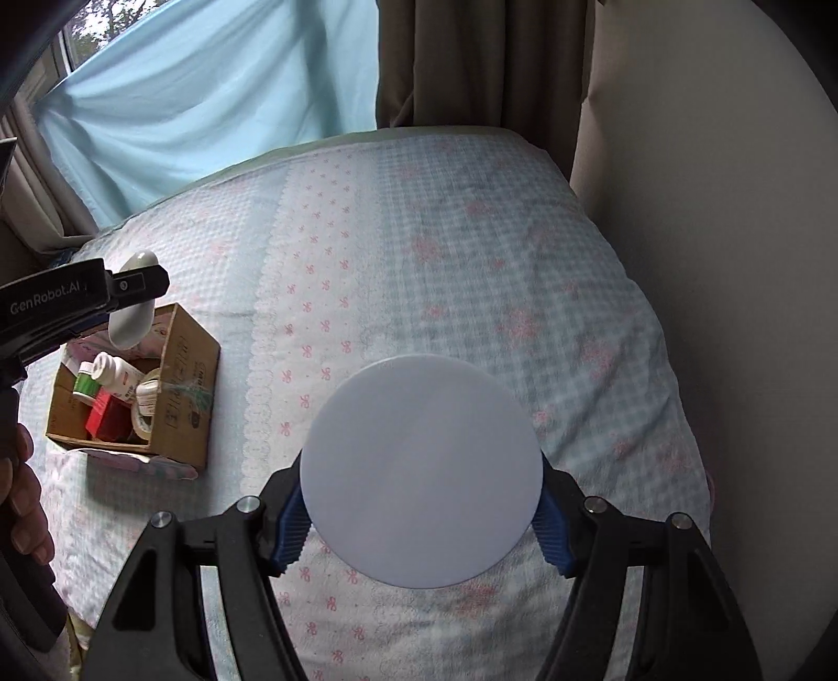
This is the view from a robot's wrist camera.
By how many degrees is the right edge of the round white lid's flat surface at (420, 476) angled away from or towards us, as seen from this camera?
Towards by 1 deg
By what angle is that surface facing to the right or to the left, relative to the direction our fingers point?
Left by 2 deg
